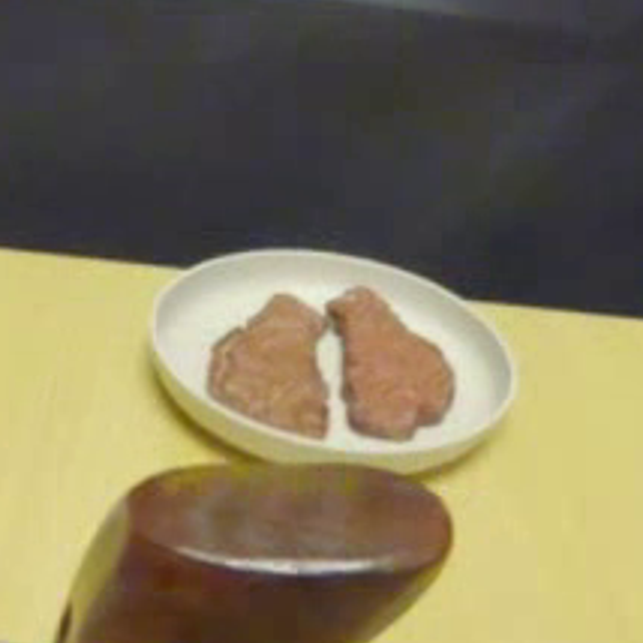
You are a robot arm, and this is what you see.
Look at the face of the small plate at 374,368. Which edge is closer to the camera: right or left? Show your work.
Normal (right, down, forward): [0.13, -0.83, -0.55]
Result: the left edge

